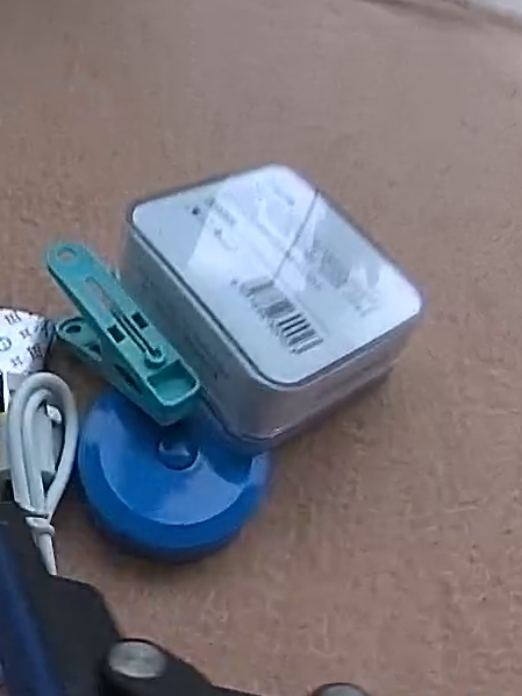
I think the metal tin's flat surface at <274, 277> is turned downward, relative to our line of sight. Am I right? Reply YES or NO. NO
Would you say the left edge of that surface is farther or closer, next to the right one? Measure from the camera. Closer.
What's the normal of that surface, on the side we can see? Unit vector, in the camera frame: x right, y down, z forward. [0.33, -0.63, -0.70]
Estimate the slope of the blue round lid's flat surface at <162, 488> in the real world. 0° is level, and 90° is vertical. 1°.
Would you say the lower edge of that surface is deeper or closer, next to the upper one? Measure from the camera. Closer.
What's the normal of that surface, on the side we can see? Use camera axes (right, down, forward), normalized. [0.20, -0.52, -0.83]
